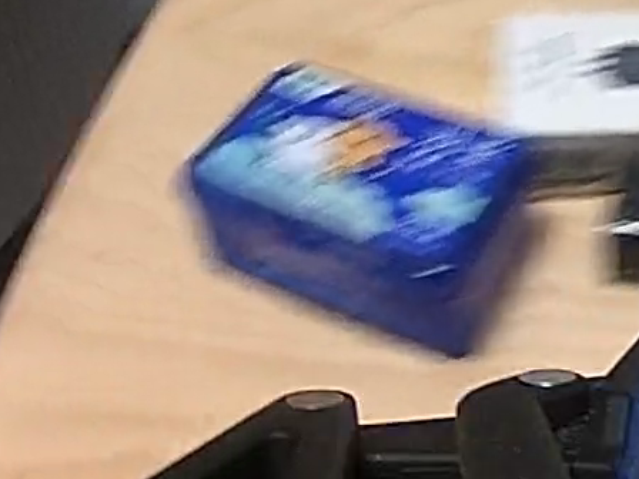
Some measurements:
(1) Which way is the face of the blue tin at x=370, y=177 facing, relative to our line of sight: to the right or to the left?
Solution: to the left
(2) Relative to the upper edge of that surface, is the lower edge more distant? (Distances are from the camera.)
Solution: no
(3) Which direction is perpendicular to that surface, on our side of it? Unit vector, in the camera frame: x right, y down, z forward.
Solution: x=-0.17, y=-0.68, z=-0.72
